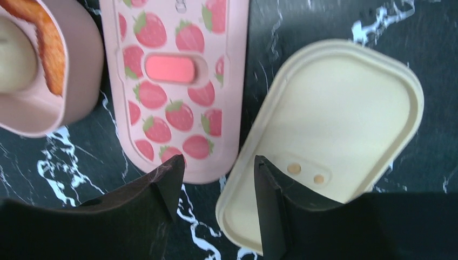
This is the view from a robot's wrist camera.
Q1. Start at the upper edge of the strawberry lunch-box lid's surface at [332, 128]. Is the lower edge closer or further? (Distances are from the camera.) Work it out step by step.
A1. Normal (right, down, forward): (-0.14, 0.37, -0.92)
Result: Further

